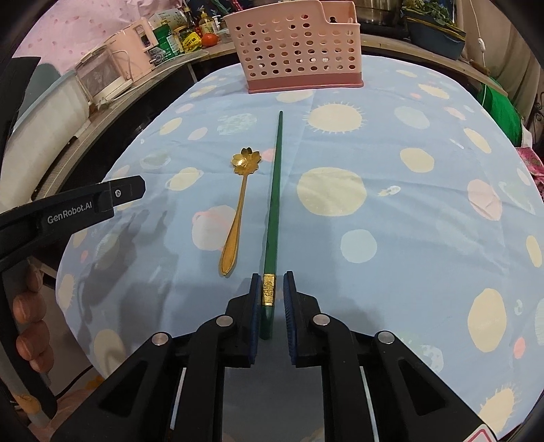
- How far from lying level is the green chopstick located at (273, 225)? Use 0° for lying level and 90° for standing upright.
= 1°
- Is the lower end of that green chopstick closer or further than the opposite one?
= closer
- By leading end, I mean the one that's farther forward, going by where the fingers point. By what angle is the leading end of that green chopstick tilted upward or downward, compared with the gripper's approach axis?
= up by 44°
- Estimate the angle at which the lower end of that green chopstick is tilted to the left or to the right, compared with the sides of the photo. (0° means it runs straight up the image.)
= left by 4°
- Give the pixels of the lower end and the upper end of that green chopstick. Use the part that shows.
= (265, 339) and (281, 111)
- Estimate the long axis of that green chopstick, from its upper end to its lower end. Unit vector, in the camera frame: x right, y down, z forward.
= [-0.06, 0.83, -0.55]
